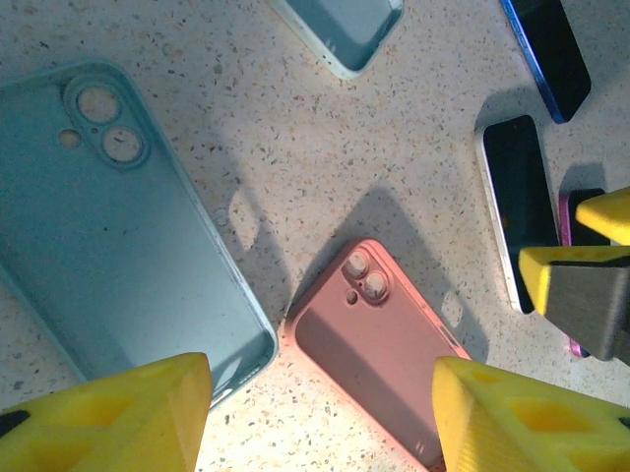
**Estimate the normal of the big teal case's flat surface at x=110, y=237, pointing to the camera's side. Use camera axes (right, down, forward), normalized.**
(0.51, -0.05, -0.86)

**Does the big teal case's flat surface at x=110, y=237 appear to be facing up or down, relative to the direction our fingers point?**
Up

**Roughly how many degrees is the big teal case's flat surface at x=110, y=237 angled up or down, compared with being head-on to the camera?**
2 deg up

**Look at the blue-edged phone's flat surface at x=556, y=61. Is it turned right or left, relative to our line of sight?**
Right

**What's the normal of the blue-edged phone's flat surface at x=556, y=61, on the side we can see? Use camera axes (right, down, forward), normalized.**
(0.50, -0.03, -0.87)

